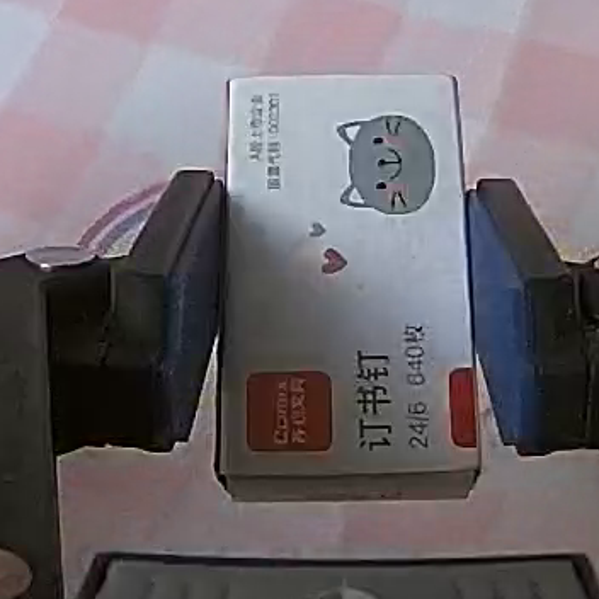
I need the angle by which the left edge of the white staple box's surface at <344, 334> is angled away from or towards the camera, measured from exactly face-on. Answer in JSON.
{"direction": "away", "degrees": 1}
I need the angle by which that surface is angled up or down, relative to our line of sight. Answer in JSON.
{"direction": "up", "degrees": 22}
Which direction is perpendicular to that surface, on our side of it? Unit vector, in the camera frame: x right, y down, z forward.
x=-0.05, y=-0.41, z=-0.91
